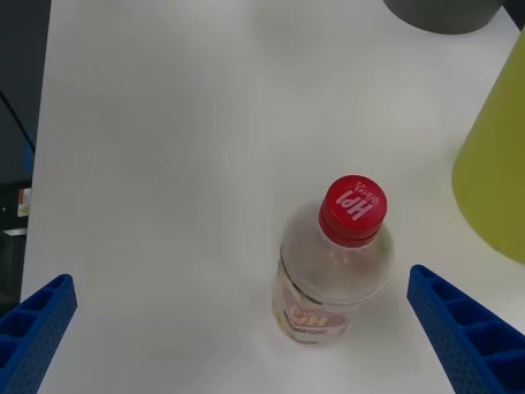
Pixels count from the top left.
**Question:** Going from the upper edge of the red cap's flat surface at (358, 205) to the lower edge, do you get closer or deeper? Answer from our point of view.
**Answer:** Closer.

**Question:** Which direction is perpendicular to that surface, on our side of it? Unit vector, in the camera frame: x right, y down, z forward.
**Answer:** [0.04, -0.42, -0.91]

